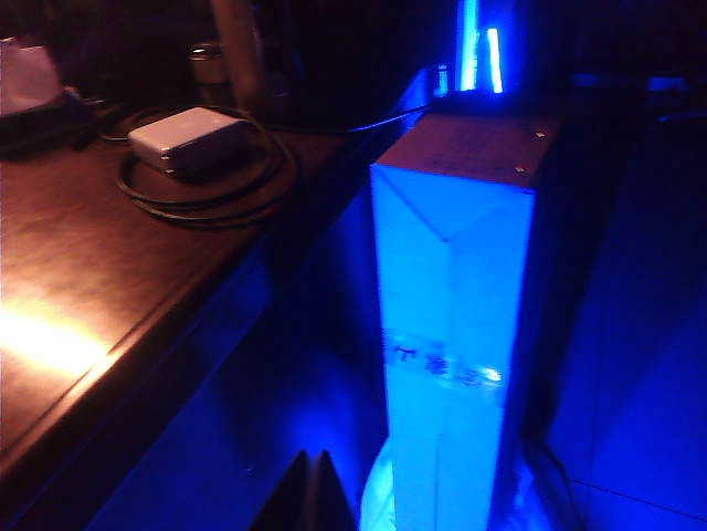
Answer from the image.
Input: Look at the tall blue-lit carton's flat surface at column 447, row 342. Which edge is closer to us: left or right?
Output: the right edge
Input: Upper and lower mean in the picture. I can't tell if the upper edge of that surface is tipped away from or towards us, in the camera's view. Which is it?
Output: towards us
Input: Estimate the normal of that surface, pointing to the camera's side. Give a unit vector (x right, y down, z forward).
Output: (-0.46, 0.54, -0.71)
